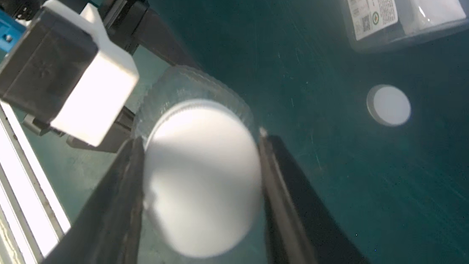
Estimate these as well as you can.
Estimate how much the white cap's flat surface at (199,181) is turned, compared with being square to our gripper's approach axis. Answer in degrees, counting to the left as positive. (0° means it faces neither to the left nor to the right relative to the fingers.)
-3
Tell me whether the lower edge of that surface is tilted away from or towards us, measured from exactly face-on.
Away from us.
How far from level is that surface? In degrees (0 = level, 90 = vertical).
19 degrees.
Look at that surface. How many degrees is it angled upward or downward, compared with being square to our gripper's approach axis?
Upward by 29 degrees.
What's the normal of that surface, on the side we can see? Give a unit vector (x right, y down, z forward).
(0.17, 0.36, -0.92)
